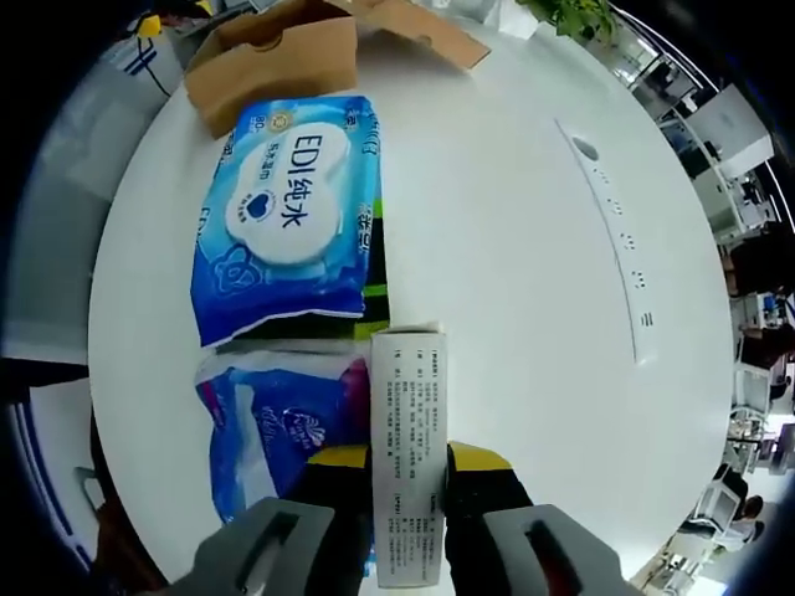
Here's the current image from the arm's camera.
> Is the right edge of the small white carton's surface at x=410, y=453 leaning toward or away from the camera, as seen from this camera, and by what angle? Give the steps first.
Normal (right, down, forward): x=0.02, y=-0.36, z=-0.93
Result: Away by 4°.
